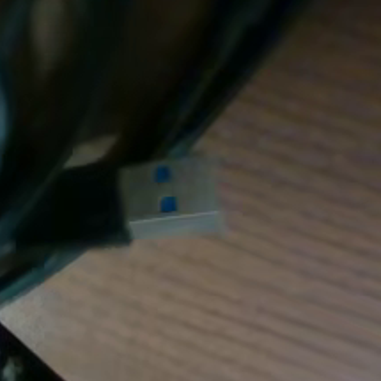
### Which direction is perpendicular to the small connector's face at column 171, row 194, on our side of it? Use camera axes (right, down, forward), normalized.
(0.20, -0.39, -0.90)

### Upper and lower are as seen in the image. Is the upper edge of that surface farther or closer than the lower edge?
Farther.

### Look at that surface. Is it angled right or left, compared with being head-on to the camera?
Right.

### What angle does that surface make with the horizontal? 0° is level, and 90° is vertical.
56°.

